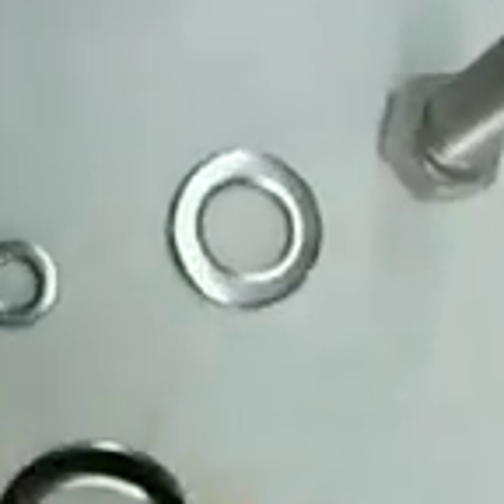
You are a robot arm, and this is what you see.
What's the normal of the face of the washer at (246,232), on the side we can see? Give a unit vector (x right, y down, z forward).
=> (0.26, -0.18, -0.95)
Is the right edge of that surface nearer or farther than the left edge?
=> farther
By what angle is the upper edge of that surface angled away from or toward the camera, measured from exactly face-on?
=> 12 degrees away
